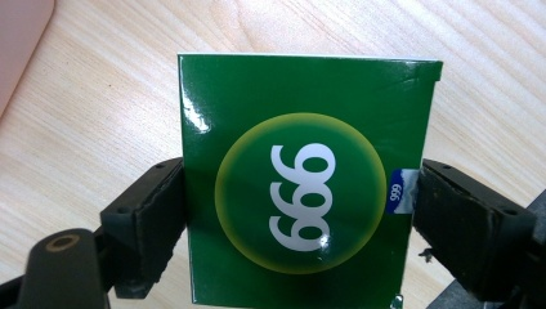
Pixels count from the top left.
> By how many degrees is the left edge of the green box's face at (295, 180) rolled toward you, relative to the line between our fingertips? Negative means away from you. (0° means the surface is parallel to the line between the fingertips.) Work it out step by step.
Normal (right, down, forward): [-0.05, 0.25, -0.97]
Line between the fingertips: [1.00, 0.01, 0.01]
Result: -3
